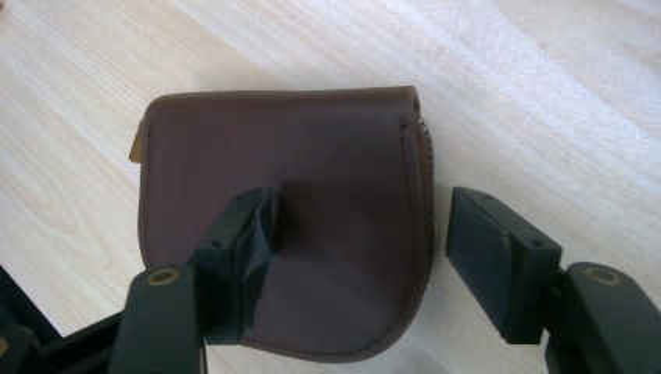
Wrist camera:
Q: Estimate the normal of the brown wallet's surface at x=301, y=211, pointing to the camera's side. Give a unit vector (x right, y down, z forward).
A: [-0.32, 0.09, -0.94]
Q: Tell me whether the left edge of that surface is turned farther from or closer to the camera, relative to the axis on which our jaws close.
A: farther from the camera
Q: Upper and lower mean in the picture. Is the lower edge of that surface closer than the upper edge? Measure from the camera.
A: no
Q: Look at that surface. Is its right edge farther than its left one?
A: no
